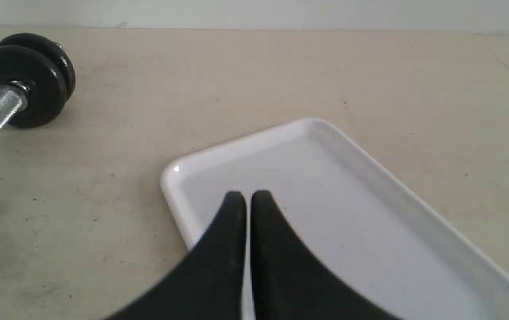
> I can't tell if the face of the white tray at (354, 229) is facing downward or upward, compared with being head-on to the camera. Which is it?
Upward
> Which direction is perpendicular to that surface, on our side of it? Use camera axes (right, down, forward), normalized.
(0.02, -0.73, -0.69)
